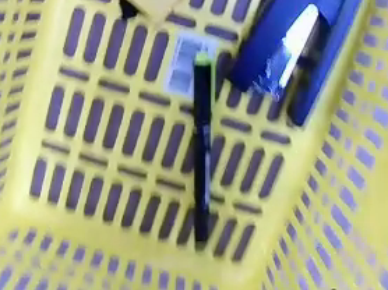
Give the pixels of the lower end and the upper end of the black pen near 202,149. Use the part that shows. 200,246 and 204,53
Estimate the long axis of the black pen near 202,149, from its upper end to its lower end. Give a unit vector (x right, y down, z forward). [-0.01, 0.94, 0.33]
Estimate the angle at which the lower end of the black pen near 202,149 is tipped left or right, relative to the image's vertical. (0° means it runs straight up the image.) left by 1 degree
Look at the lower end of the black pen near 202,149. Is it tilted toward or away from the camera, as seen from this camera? away
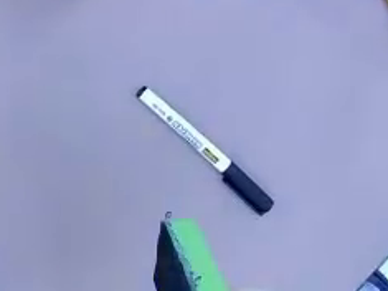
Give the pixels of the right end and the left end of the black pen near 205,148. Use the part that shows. 268,209 and 140,88
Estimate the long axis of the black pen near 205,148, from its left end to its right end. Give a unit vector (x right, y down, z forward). [0.72, 0.66, 0.19]
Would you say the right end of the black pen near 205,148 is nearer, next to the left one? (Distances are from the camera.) no
